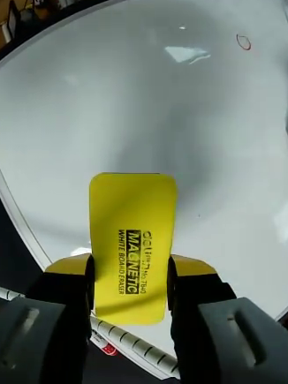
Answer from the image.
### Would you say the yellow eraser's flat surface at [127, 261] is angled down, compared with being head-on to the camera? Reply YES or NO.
YES

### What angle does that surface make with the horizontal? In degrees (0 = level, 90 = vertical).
4°.

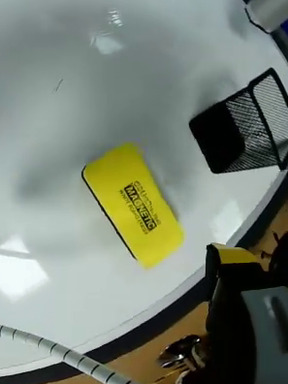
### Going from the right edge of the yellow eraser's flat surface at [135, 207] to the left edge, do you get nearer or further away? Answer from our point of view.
Nearer.

